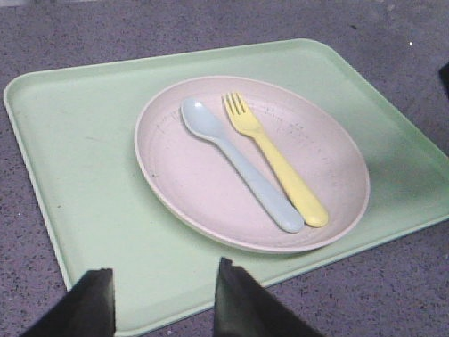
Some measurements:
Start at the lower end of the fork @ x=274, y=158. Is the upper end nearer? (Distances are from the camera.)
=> no
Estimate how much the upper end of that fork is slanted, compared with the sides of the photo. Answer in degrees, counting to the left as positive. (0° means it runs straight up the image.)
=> 37
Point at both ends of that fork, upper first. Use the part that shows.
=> x=226, y=93 and x=324, y=225
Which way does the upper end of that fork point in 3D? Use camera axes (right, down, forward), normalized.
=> [-0.45, -0.70, 0.55]
